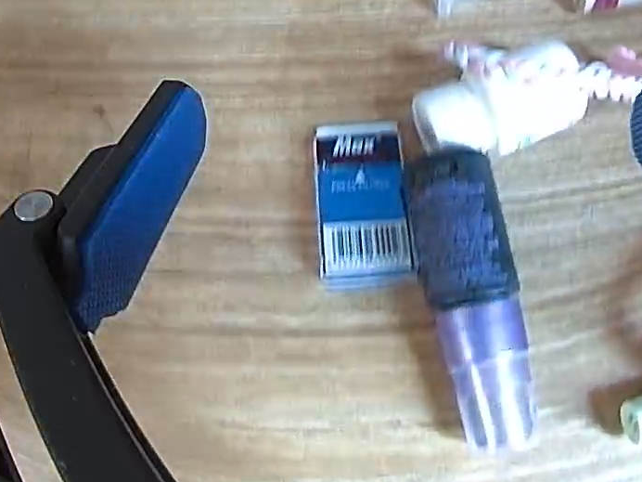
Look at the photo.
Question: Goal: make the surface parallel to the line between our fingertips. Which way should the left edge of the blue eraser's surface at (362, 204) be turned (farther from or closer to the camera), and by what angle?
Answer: 0°

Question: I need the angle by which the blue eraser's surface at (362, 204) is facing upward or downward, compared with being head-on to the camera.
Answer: 18° up

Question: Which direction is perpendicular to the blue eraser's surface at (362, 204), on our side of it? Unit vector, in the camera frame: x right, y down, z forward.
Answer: (-0.14, -0.25, -0.96)

